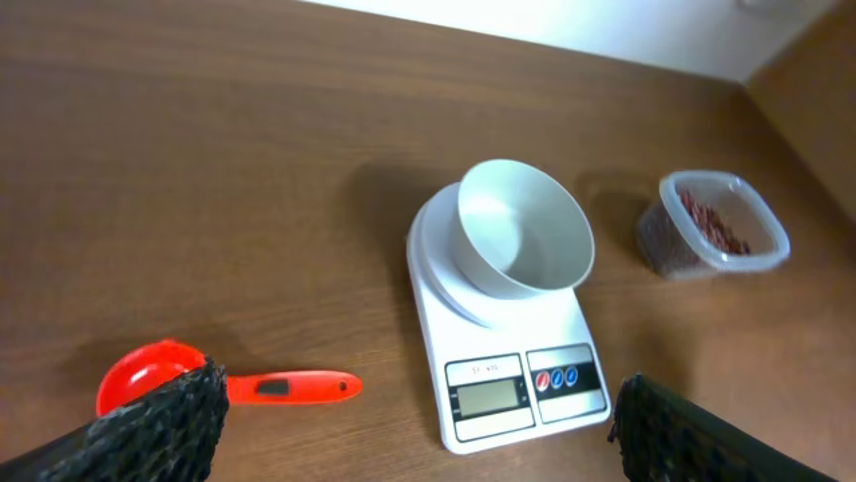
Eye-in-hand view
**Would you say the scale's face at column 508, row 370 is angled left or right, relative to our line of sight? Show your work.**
Normal (right, down, forward): x=0.38, y=-0.39, z=-0.84
Result: right

